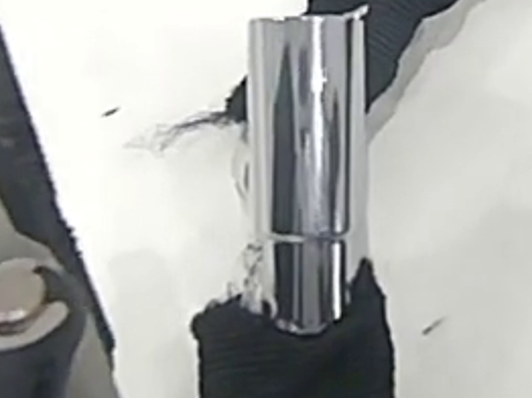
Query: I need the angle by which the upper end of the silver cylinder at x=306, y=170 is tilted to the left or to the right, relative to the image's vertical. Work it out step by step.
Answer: Ends: upper x=304, y=13; lower x=308, y=331
Result: 1 degree left
